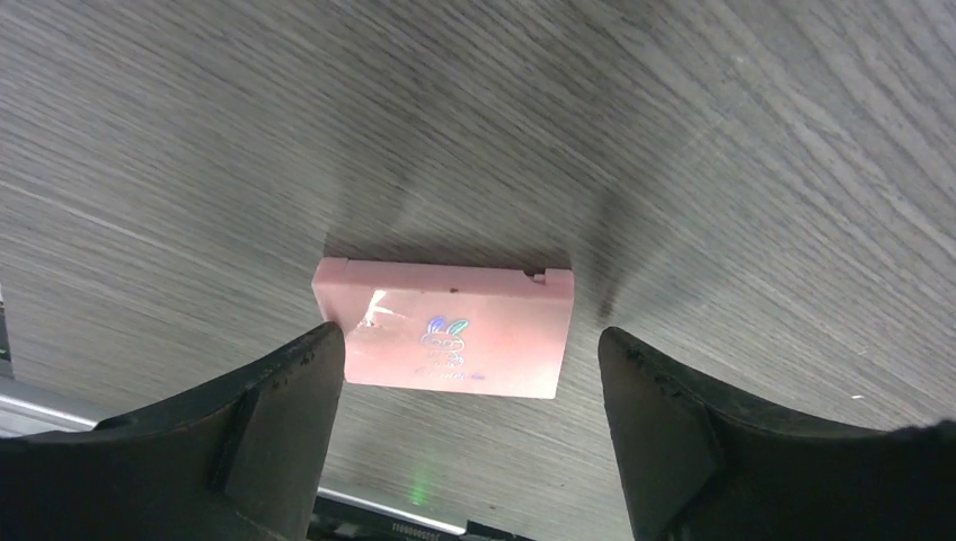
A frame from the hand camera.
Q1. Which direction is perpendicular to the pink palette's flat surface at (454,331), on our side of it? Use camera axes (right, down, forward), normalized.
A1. [-0.07, 0.69, -0.72]

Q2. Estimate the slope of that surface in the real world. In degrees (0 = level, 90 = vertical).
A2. 2°

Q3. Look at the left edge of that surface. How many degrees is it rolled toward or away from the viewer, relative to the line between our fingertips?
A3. away by 4°

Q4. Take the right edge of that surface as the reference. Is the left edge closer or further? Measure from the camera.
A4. further

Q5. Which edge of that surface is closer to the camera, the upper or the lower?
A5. upper

